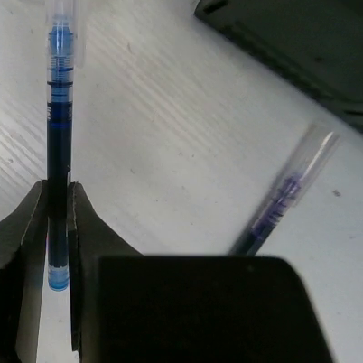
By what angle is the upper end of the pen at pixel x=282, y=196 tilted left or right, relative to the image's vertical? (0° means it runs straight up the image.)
Right by 35°.
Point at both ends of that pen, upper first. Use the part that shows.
x=329, y=129 and x=238, y=259
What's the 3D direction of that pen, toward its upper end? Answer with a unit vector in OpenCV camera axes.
(0.54, -0.84, -0.02)
